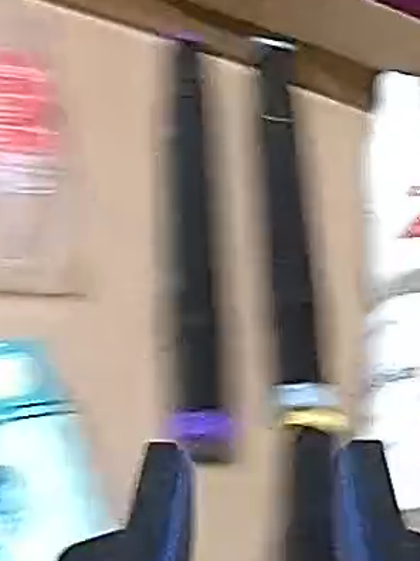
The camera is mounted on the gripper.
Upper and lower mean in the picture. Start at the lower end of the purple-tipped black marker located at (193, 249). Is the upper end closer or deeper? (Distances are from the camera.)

deeper

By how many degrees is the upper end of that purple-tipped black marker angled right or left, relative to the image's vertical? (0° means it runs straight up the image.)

2 degrees left

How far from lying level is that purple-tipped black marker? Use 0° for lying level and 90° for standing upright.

0 degrees

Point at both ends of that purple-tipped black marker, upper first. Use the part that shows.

(186, 35) and (203, 463)

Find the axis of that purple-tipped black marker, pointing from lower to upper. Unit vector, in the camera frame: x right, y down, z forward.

[-0.04, -0.79, 0.61]

